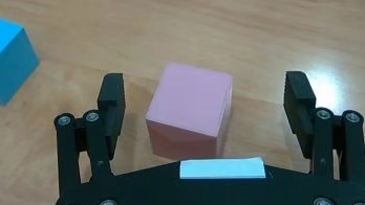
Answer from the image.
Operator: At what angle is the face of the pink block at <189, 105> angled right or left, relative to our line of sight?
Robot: 1° left.
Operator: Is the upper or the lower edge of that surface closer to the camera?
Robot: The lower edge.
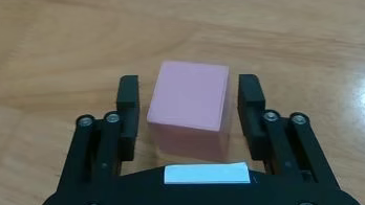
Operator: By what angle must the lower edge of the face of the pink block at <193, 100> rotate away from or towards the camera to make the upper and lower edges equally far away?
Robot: Turn it 31° away from the camera.
